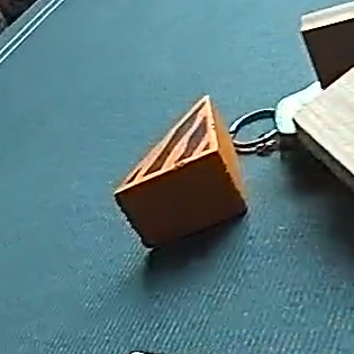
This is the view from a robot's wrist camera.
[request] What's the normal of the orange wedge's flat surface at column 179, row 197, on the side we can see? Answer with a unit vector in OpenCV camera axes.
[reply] x=0.07, y=0.54, z=-0.84
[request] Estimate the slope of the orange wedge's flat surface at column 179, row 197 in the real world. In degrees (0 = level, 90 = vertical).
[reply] 88°.
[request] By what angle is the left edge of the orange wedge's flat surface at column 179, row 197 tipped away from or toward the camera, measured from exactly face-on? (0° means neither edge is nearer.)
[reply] Toward by 5°.
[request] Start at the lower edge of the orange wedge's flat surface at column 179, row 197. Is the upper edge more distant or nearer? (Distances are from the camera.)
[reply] Nearer.
